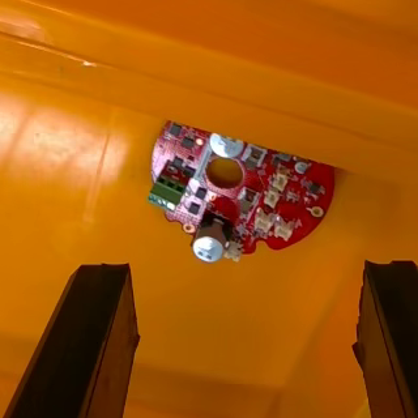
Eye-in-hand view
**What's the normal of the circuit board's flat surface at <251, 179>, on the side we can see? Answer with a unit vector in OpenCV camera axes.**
[-0.23, 0.61, -0.76]

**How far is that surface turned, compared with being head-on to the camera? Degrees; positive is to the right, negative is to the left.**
-11

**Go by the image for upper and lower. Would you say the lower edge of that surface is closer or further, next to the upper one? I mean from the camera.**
further

